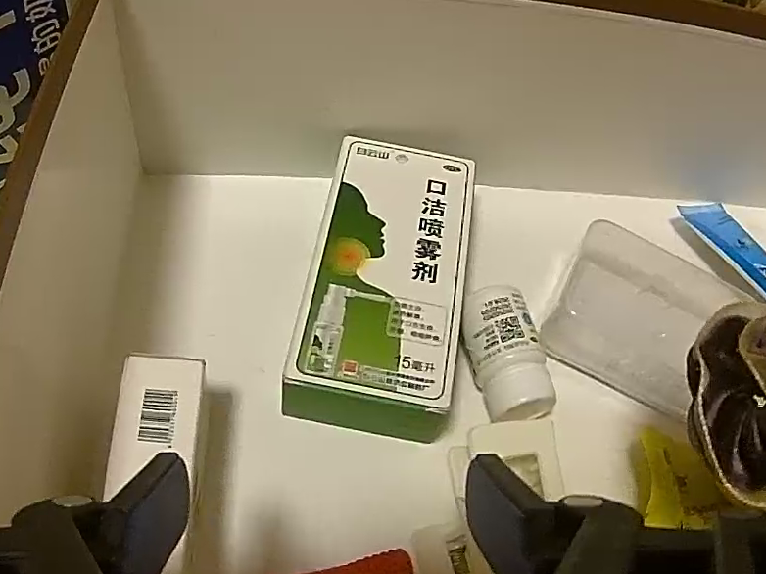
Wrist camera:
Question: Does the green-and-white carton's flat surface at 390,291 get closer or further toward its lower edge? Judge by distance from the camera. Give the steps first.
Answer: Normal (right, down, forward): [0.13, -0.54, -0.83]
Result: Closer

